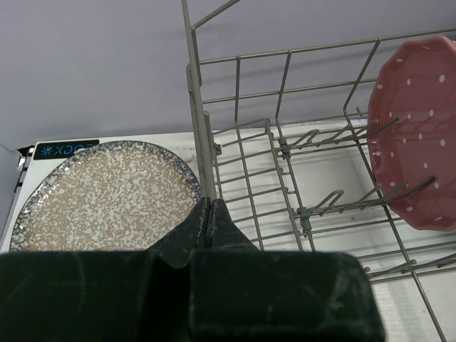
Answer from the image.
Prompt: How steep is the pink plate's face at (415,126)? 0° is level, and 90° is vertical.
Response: 84°

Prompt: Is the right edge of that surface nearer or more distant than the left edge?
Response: nearer

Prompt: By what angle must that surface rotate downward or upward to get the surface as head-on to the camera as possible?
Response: turn it upward by 4°

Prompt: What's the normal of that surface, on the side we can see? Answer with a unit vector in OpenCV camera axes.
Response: (-0.98, 0.10, -0.14)

